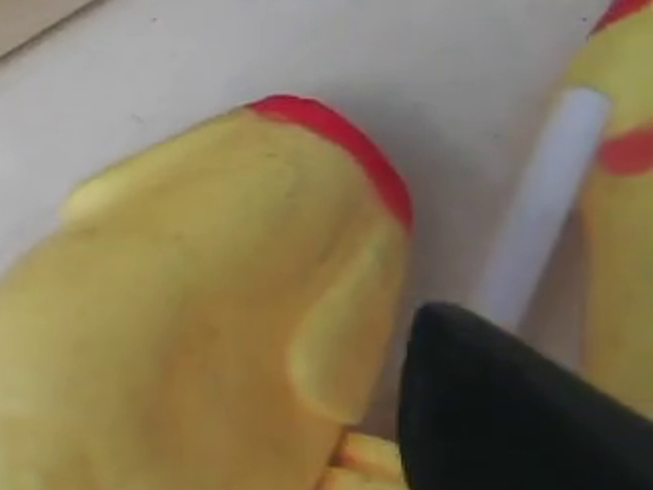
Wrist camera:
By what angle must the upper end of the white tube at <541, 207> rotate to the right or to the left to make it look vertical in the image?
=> Turn it to the left by 23°
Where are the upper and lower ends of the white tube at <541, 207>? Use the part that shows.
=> <592, 89> and <491, 323>
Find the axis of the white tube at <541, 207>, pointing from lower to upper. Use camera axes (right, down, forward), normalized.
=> x=0.40, y=-0.91, z=0.06
